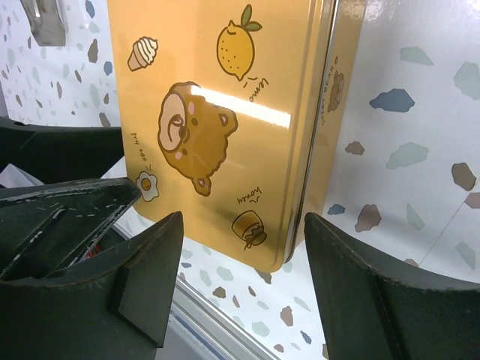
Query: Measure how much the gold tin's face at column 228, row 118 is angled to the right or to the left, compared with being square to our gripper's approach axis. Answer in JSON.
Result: {"direction": "left", "degrees": 35}
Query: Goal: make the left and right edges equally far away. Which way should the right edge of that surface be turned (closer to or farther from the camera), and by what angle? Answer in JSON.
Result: {"turn": "farther", "degrees": 36}
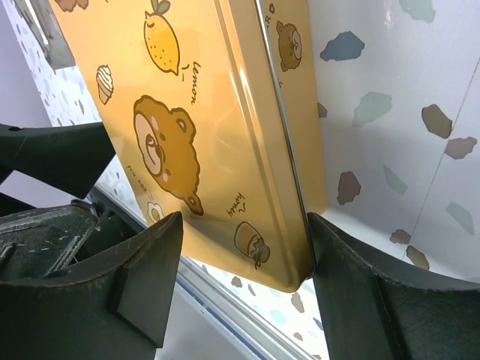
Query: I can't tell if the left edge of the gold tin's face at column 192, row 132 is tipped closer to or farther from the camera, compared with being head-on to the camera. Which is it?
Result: farther
